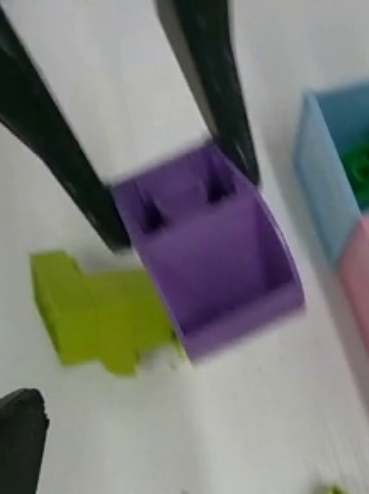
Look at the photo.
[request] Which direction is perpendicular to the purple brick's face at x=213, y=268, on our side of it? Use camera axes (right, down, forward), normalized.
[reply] [0.23, 0.16, -0.96]
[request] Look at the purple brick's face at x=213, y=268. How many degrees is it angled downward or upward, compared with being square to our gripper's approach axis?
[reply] 34° upward.
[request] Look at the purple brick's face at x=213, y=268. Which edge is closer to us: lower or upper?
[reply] The upper edge.
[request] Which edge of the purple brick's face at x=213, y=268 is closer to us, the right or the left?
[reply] The left edge.
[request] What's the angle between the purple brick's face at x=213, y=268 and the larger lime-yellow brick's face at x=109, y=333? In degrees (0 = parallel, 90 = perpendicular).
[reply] 20°.
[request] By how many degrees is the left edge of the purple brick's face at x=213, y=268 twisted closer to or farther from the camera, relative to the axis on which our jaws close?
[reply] 18° closer to the camera.
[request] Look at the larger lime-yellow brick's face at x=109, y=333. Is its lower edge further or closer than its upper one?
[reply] Further.
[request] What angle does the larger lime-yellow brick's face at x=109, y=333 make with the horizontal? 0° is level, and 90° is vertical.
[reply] 55°.
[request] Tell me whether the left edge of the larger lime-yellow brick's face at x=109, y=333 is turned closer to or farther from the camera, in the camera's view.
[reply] Closer to the camera.
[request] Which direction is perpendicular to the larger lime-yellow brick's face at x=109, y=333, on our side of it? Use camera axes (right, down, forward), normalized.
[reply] [0.35, 0.45, -0.82]
